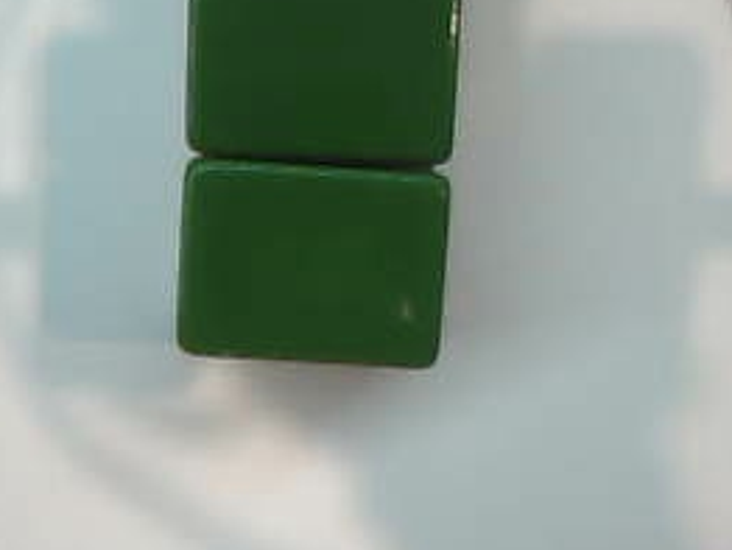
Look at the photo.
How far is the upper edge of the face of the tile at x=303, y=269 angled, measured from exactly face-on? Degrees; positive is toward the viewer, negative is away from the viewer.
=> 7
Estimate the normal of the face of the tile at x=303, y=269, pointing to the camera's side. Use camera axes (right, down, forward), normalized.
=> [0.02, 0.13, -0.99]
